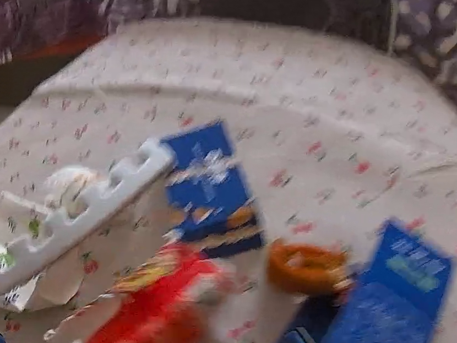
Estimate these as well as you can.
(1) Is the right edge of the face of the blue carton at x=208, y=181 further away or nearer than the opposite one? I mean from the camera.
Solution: nearer
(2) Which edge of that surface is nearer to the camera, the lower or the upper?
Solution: lower
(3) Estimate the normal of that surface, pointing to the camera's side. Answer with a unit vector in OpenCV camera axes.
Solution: [-0.11, -0.65, -0.75]
